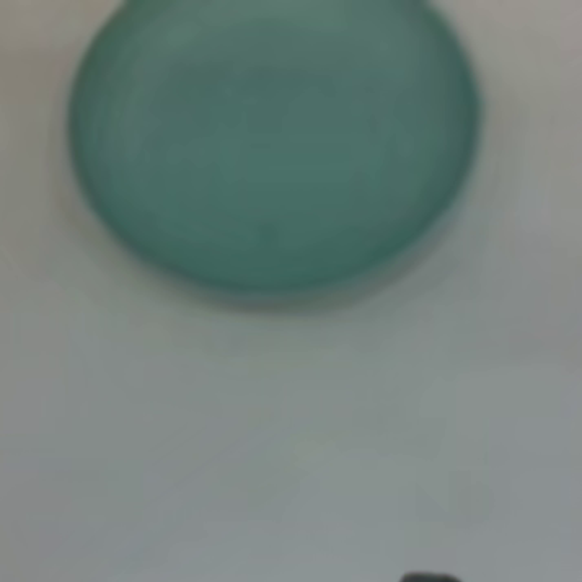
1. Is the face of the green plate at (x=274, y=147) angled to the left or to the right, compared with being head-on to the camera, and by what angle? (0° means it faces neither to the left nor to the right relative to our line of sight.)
3° to the left.
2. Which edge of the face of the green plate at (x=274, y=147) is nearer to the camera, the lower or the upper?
The lower edge.
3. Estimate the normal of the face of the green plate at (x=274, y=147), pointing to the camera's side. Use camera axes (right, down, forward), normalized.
[-0.03, -0.41, -0.91]
